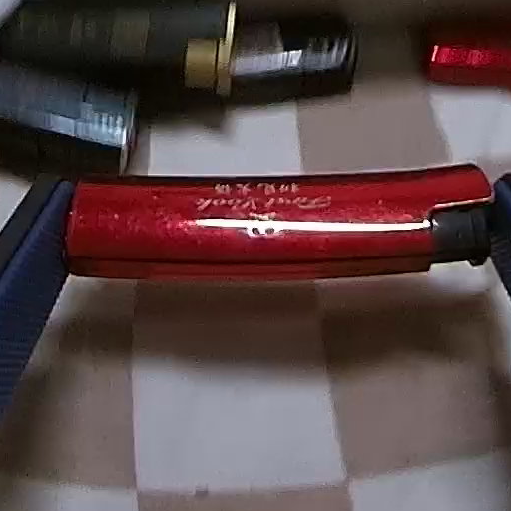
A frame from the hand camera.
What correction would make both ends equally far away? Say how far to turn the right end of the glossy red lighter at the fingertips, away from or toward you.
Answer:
turn it 5 deg toward me
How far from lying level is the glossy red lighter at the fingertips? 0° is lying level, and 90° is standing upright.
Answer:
0 deg
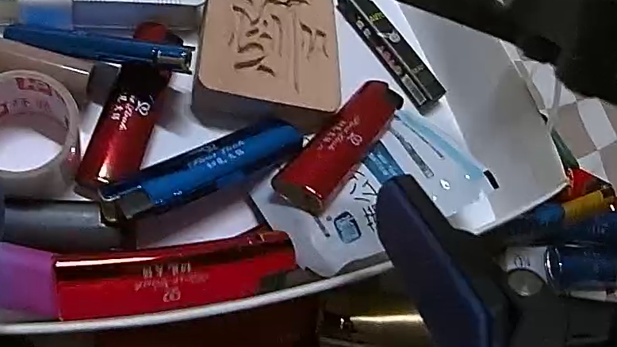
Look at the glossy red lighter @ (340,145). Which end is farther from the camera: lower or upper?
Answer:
upper
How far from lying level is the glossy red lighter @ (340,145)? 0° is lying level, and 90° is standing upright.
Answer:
7 deg
